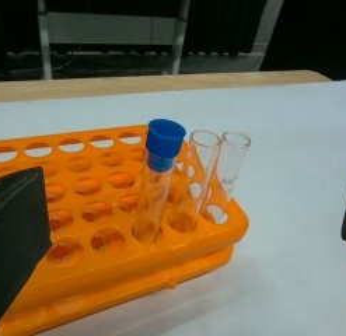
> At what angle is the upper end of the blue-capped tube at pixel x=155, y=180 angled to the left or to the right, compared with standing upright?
0 deg.
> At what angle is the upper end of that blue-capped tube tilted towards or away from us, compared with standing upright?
2 deg towards us.
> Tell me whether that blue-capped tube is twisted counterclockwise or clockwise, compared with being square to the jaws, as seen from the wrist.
Clockwise.
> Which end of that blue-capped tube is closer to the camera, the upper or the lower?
The upper end.
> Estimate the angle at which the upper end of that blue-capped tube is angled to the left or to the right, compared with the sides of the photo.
10 deg to the right.
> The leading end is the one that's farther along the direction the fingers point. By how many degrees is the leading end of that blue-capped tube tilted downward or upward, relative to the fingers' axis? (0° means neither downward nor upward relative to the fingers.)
68 deg downward.
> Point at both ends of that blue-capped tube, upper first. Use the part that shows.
x=166, y=119 and x=144, y=242
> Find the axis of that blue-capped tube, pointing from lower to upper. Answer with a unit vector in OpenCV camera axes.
(0.16, -0.75, -0.64)
